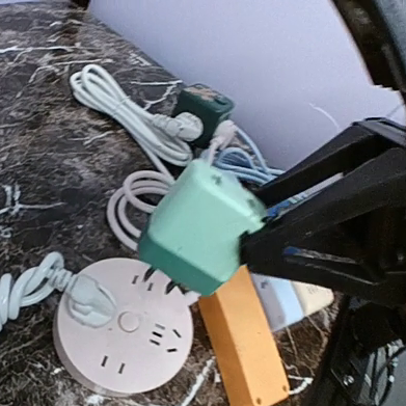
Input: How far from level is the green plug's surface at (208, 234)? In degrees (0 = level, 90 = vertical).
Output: 63 degrees
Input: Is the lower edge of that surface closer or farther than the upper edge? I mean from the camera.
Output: farther
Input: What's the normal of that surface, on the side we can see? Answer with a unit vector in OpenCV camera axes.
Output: [0.11, 0.31, -0.95]
